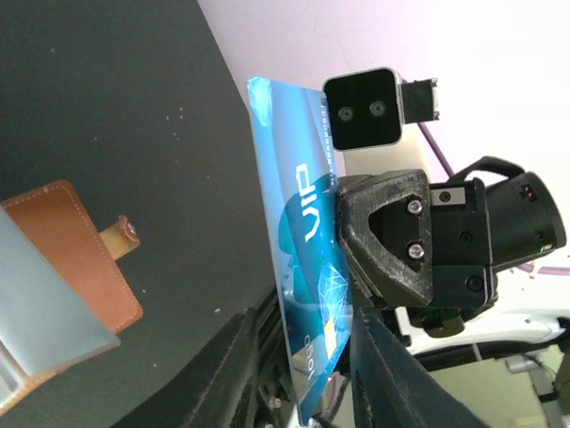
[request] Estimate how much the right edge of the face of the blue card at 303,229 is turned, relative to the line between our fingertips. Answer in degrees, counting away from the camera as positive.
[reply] 65
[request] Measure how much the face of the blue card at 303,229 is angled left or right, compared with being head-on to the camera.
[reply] right by 65°
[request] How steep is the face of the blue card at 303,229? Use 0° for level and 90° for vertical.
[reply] 19°
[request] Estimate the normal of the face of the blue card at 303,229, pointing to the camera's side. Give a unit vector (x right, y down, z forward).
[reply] (0.88, -0.02, -0.47)
